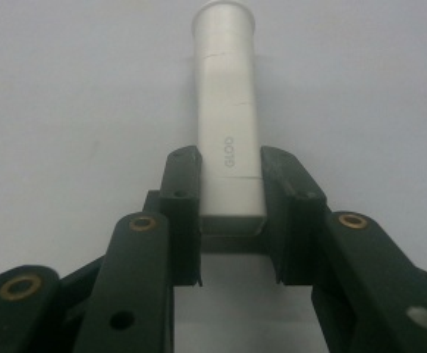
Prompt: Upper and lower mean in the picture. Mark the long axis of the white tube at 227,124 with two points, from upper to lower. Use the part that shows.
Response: 220,0 and 233,235

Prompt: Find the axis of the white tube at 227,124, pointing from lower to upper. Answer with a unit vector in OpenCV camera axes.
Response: [-0.03, -0.92, 0.38]

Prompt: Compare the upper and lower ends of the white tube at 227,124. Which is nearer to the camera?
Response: Lower.

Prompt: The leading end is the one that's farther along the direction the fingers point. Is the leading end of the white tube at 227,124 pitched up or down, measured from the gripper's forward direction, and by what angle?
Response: 49° up.

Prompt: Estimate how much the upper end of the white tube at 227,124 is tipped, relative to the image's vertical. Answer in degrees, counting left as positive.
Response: 3

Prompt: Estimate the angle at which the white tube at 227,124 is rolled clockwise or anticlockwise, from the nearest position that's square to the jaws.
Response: 2° anticlockwise.

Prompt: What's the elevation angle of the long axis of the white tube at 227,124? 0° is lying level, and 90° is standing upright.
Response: 6°.

